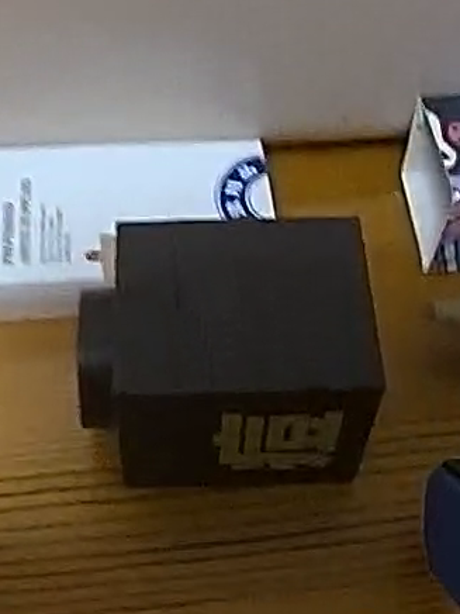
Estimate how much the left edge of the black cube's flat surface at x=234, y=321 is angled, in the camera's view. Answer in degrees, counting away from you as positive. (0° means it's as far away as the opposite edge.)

-3

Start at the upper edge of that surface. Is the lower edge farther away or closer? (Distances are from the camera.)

Closer

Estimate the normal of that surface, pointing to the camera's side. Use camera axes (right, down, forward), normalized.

[0.03, -0.53, -0.85]

